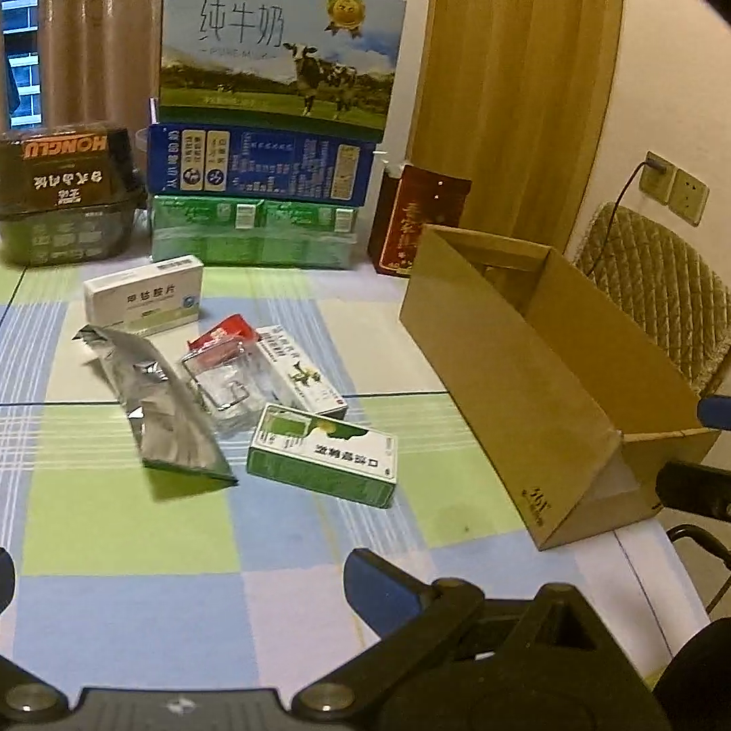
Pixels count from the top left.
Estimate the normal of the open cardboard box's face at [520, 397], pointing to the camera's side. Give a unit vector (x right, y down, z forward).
(-0.91, 0.04, -0.41)
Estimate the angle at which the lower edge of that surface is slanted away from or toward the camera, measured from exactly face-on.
Away by 4 deg
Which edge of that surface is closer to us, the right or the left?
Right
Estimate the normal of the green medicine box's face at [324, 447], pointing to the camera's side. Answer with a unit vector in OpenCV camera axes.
(0.25, -0.81, -0.54)
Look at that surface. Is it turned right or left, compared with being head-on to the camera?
Right
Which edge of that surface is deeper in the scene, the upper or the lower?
Upper
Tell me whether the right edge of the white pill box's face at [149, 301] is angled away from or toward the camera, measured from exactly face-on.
Away
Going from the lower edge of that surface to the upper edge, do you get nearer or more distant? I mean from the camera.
Nearer
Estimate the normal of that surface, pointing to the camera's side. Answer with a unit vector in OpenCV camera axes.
(0.71, 0.55, -0.44)
